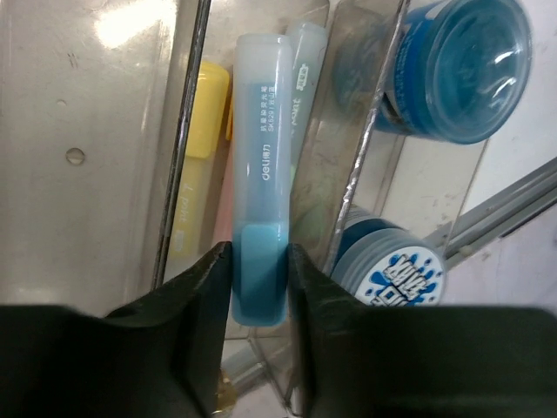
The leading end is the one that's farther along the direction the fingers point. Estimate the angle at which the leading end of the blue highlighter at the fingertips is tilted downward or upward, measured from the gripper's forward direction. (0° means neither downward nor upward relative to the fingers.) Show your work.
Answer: Ends: upper (262,34); lower (260,326)
Axis, lower to upper (right, down, forward): (0.01, -1.00, -0.08)
Fingers: (0.00, -0.77, 0.64)
Result: Up by 44°
